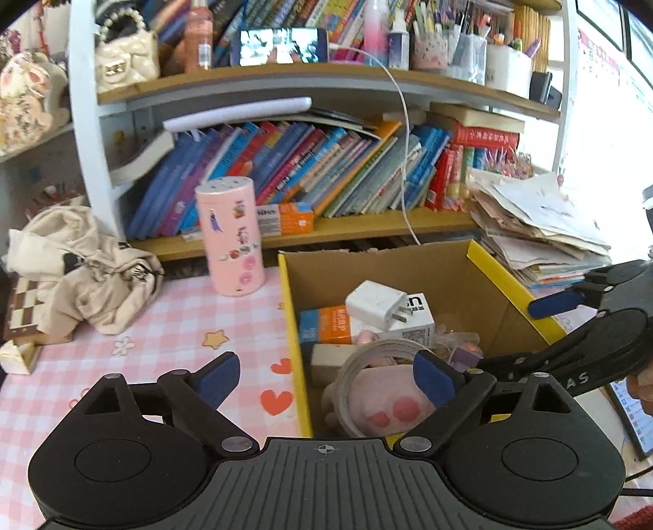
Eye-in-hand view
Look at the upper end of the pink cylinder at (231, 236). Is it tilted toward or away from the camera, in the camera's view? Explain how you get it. Ends: upper (224, 177); lower (240, 296)
Axis, lower to upper (right, down, forward): (0.02, -0.87, -0.50)
Result: Toward the camera.
